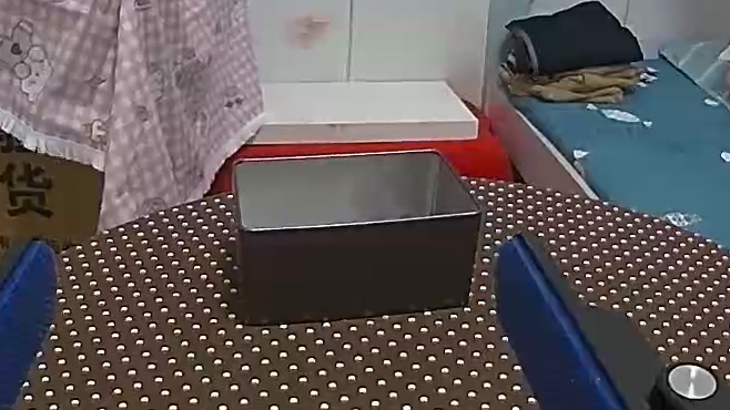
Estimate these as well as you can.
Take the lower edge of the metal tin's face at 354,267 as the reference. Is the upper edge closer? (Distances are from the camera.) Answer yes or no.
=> Yes.
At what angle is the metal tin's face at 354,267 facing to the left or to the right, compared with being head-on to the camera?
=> 14° to the right.
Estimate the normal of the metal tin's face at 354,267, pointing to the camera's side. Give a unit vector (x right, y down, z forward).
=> x=0.22, y=0.46, z=-0.86
